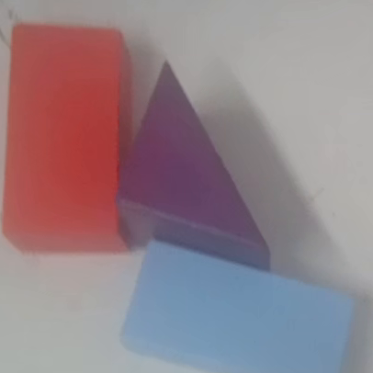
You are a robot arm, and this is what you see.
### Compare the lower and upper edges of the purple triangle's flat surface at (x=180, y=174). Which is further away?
the upper edge

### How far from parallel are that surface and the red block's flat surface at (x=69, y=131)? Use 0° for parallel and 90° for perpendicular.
23 degrees

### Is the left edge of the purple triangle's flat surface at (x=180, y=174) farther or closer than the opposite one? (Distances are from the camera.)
closer

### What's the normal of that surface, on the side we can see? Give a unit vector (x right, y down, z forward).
(0.22, -0.59, -0.78)

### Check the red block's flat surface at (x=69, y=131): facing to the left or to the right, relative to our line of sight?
to the left

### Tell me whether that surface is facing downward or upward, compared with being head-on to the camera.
upward

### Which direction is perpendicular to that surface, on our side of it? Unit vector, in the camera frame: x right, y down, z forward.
(-0.09, -0.38, -0.92)

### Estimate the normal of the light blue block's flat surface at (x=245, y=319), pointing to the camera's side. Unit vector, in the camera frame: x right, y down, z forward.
(0.09, -0.53, -0.85)

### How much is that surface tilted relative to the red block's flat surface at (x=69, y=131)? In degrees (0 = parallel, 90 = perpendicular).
14 degrees

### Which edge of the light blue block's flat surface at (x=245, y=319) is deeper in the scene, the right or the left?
the right edge

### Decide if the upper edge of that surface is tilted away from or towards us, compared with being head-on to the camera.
away from us

